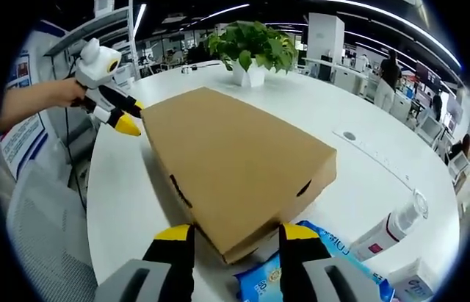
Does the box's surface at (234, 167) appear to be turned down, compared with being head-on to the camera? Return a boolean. false
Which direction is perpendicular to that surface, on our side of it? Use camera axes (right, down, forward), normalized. x=-0.07, y=-0.75, z=-0.66
